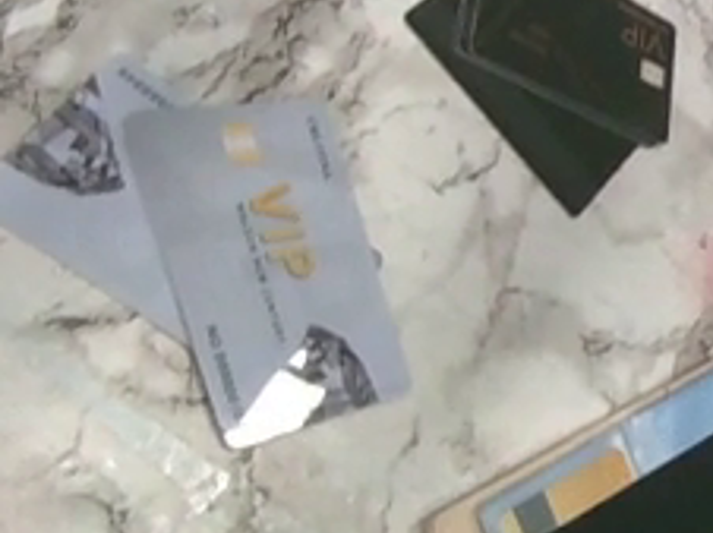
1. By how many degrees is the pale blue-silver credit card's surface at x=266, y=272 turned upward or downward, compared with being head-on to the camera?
up by 16°
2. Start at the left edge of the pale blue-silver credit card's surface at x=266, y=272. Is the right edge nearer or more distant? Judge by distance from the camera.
more distant
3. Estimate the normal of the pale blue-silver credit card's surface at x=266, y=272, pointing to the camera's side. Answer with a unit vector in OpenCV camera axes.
(0.50, -0.25, -0.83)
